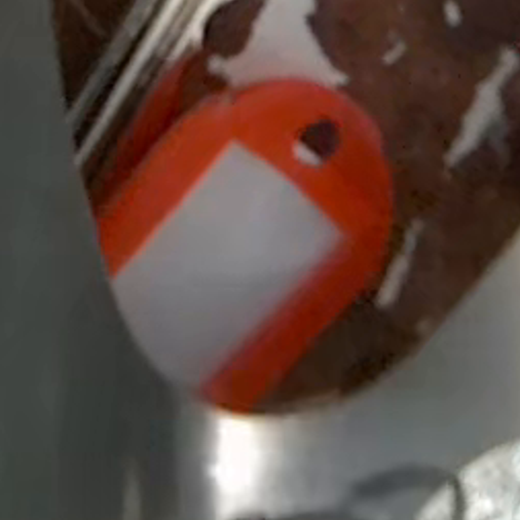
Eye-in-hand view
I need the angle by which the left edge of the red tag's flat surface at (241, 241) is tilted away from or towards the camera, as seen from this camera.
Towards by 8°.
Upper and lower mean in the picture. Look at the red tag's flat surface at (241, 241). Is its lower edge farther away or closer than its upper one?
Farther away.
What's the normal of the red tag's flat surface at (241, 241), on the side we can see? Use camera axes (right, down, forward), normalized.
(0.14, 0.46, -0.87)
